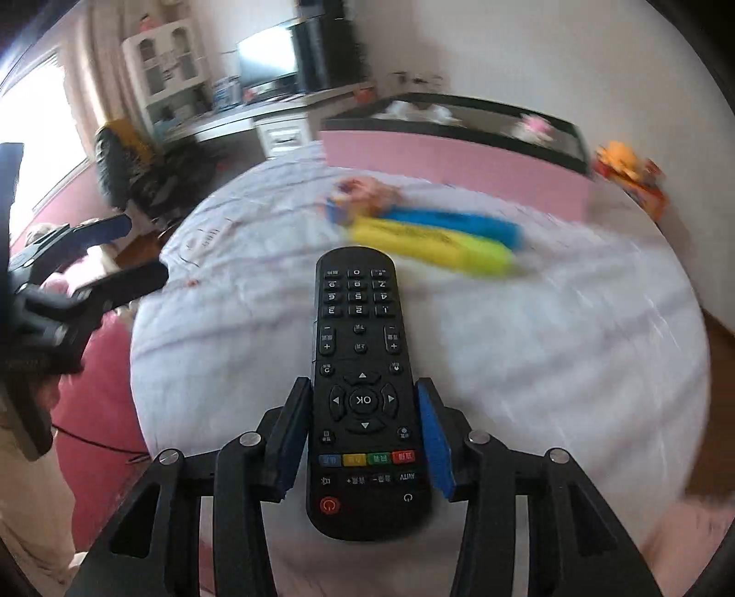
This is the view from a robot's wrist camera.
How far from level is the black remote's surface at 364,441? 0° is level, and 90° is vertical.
7 degrees

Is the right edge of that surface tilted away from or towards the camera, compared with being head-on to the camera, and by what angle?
away from the camera by 1 degree

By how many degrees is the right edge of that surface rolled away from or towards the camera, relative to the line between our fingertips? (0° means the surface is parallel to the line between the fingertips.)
0 degrees

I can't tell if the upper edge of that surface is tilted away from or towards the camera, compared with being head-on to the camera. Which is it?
away from the camera

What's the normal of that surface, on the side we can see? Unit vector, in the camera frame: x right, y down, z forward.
x=0.02, y=-0.69, z=-0.72

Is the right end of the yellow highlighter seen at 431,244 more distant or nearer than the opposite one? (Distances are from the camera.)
nearer

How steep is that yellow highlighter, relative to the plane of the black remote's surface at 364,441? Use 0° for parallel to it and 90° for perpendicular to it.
5 degrees

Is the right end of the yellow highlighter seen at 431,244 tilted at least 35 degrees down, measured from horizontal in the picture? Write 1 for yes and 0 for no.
0

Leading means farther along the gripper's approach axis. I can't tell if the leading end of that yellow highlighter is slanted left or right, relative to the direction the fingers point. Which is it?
left

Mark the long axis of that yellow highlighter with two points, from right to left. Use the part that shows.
511,266 and 348,227

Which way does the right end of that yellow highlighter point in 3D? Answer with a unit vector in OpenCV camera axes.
x=0.90, y=0.26, z=-0.35

